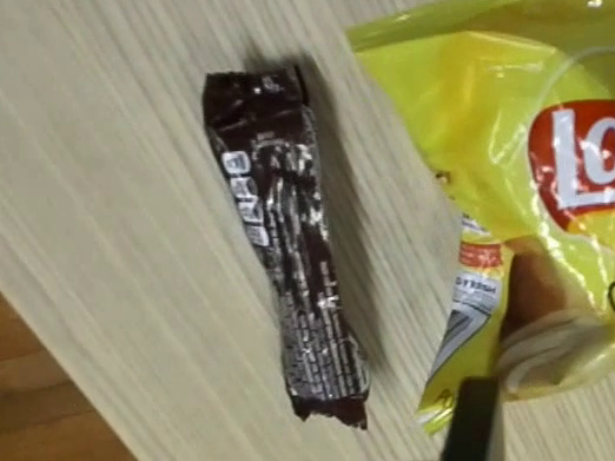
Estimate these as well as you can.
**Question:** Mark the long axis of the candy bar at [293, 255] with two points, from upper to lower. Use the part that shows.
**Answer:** [241, 64] and [342, 434]

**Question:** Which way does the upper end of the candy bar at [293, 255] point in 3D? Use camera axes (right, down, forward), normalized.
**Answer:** [-0.21, -0.91, -0.37]

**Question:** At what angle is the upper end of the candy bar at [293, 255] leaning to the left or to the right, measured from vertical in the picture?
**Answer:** 15° left.

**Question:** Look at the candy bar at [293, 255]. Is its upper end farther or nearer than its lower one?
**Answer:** Nearer.

